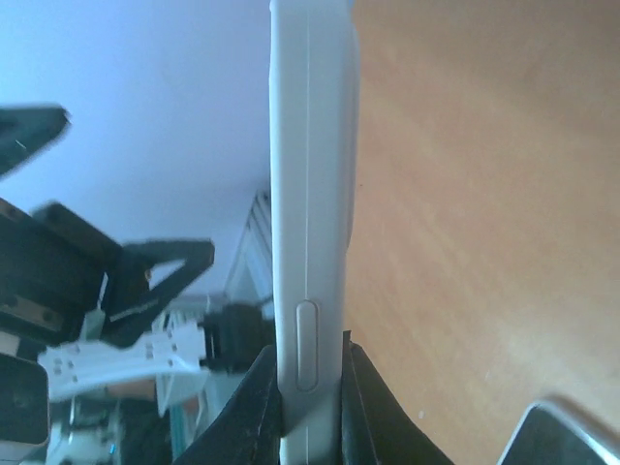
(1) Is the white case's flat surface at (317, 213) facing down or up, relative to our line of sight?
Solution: Down
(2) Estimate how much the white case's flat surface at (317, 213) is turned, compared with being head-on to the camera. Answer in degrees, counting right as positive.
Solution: 5
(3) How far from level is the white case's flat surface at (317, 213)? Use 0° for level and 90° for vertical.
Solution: 66°
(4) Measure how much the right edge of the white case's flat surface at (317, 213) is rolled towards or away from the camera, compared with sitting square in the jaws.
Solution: 4° away from the camera
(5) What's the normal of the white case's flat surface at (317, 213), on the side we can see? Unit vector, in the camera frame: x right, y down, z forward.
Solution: x=0.07, y=0.28, z=-0.96
